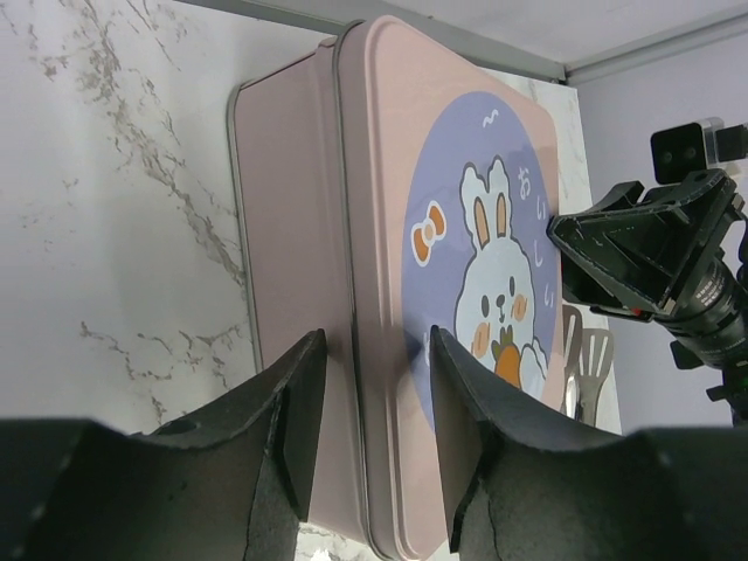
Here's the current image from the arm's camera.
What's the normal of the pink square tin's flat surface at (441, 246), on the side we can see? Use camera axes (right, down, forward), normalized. x=0.78, y=0.01, z=-0.62
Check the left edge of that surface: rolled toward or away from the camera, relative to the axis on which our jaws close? Toward.
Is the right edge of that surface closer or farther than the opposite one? Farther.
